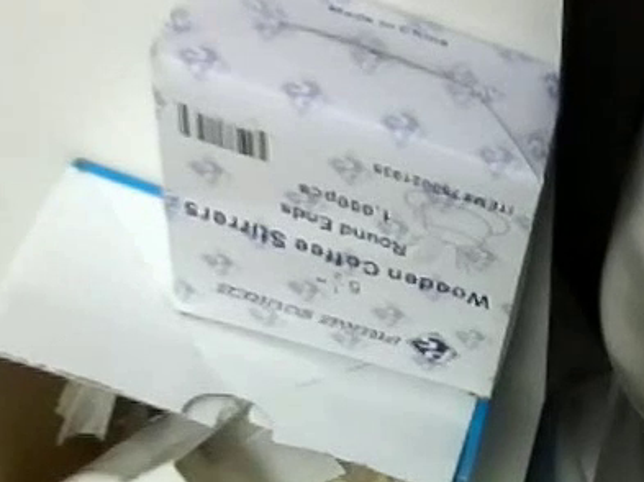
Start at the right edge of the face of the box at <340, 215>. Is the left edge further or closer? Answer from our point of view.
further

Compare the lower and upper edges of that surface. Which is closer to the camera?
upper

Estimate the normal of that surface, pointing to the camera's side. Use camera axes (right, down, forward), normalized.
(-0.30, 0.68, -0.67)

